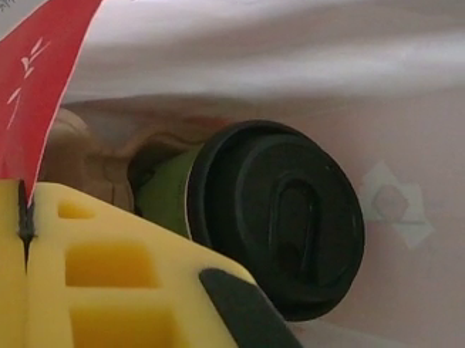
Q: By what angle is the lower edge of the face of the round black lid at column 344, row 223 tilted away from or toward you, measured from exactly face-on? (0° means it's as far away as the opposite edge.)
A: Toward by 1°.
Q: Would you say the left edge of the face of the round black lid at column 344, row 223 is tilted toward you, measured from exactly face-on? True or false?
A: True.
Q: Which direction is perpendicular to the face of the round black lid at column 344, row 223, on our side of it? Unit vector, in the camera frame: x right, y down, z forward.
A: [0.43, -0.06, -0.90]
